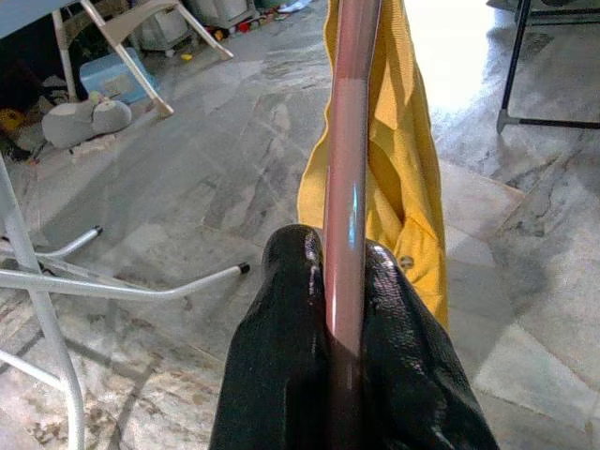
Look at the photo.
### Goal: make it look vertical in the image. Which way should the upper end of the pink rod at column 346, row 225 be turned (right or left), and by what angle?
Turn it 1° left.

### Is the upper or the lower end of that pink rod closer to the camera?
Lower.

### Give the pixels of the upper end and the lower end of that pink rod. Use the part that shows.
column 351, row 0 and column 340, row 449

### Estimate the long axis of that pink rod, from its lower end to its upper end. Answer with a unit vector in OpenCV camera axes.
(0.07, -0.93, 0.36)

